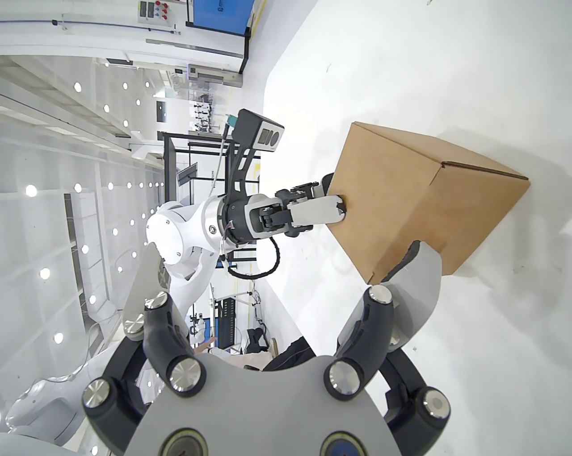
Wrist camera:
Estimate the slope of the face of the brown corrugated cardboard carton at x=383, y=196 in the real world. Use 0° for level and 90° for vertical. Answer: 4°
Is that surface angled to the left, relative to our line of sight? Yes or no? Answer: yes
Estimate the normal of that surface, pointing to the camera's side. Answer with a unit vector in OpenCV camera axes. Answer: x=-0.93, y=0.07, z=-0.36
